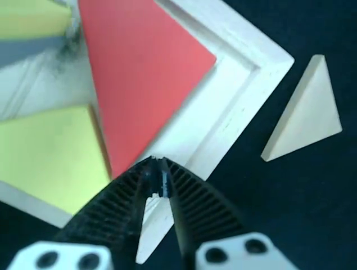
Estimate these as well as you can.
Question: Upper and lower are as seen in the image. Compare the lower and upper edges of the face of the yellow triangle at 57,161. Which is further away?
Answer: the lower edge

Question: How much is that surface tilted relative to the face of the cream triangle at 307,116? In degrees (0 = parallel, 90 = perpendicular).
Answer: 1°

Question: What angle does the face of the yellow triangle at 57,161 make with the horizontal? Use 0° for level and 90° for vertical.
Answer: 1°

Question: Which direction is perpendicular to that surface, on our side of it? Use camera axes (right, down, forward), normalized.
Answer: [0.03, 0.33, -0.94]

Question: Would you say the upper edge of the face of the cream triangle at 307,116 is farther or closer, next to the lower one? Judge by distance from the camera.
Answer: closer

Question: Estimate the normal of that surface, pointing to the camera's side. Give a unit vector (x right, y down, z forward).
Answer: [0.04, 0.31, -0.95]

